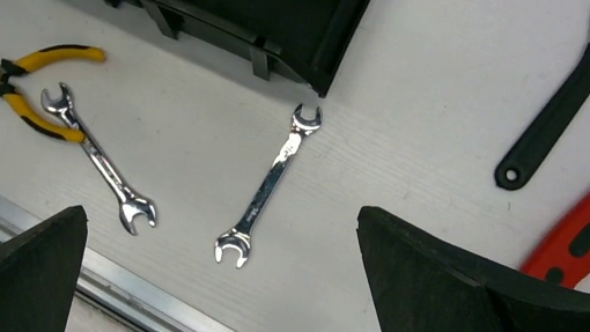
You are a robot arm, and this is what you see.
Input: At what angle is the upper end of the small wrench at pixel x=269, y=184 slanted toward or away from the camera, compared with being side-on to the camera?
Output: Away from the camera by 3°
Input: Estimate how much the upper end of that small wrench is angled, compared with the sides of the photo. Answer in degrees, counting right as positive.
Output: 30
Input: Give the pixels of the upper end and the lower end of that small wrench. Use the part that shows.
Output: x=314, y=104 and x=223, y=265
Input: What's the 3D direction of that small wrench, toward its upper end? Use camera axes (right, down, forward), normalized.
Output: x=0.49, y=-0.87, z=0.12
